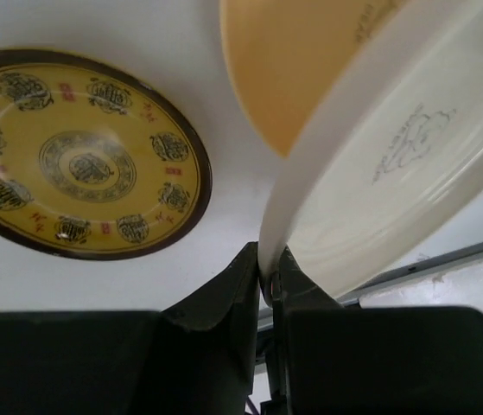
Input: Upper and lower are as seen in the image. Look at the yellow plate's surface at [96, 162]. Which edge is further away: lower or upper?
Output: The lower edge
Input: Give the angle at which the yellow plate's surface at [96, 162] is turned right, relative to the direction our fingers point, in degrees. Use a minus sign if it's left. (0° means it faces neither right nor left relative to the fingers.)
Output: 9
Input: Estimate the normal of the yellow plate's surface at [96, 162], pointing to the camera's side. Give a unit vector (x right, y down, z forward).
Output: (0.07, 0.66, -0.74)
